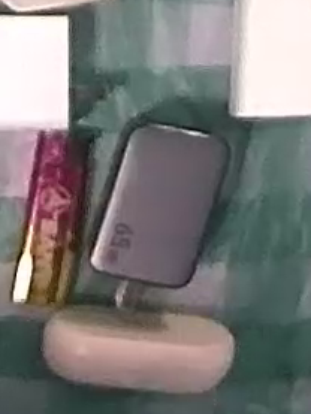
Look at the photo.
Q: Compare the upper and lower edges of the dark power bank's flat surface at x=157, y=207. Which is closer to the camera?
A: The upper edge.
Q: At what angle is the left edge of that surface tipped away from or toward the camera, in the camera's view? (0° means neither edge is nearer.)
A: 4 degrees toward the camera.
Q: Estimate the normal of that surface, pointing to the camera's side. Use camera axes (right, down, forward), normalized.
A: [0.07, 0.18, -0.98]
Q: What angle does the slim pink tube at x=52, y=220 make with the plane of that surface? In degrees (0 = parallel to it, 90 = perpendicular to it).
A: 1 degree.
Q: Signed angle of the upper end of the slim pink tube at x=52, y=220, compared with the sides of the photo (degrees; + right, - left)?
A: 7
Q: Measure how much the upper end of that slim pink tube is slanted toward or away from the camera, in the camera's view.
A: 10 degrees toward the camera.
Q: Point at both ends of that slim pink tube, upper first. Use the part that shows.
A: x=63, y=132 and x=40, y=308
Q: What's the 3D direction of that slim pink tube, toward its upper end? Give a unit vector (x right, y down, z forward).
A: [0.09, -0.98, -0.15]
